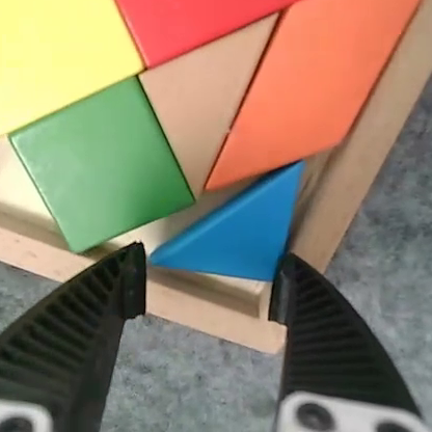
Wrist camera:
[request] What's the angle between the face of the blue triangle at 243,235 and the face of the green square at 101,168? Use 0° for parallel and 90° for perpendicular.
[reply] 3 degrees
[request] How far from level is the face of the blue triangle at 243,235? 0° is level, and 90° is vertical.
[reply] 4 degrees
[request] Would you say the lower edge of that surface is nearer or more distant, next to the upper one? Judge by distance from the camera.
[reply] More distant
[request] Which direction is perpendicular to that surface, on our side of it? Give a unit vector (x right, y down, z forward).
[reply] [-0.03, 0.40, -0.91]
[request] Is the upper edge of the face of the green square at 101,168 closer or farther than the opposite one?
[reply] Closer
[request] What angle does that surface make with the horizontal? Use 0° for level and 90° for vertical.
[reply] 1 degree
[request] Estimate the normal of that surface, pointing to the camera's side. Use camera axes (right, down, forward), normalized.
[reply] [-0.02, 0.36, -0.93]
